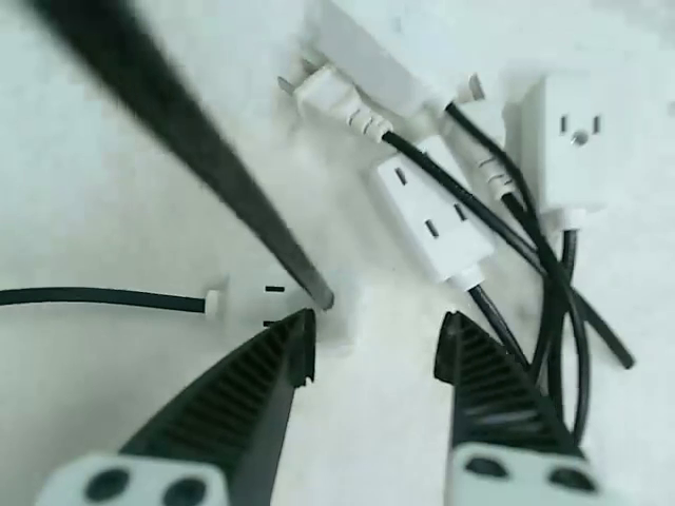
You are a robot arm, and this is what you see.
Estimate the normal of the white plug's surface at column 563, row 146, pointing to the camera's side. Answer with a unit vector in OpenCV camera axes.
(0.02, -0.05, -1.00)

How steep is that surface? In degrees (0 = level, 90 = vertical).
3°

